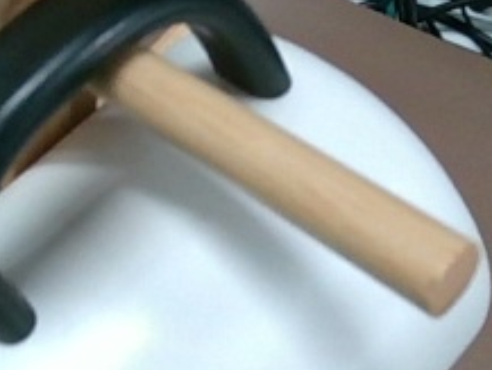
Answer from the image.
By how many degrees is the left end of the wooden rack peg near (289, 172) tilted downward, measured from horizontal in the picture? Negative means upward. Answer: -33
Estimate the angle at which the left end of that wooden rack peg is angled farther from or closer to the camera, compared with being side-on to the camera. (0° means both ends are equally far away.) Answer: 32° farther from the camera
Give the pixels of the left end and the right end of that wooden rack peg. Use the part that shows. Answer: (113, 58) and (466, 287)
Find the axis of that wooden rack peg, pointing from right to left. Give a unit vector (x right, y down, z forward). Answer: (-0.70, -0.48, 0.53)
